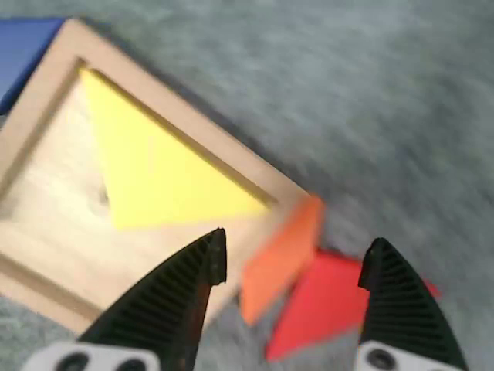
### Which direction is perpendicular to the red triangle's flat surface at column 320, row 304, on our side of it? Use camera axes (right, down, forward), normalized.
(0.08, 0.30, -0.95)

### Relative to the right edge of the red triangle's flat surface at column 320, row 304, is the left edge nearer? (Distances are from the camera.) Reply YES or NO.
YES

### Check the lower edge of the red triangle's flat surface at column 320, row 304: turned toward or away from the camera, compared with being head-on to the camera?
Away

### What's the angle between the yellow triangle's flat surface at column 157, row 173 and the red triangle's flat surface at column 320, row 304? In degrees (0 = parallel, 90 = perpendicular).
2°

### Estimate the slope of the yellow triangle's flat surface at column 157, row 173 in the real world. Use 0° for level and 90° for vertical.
0°

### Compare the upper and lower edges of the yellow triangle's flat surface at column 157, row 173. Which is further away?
Lower

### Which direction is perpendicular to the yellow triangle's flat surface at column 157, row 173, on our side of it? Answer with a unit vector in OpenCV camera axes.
(0.05, 0.33, -0.94)

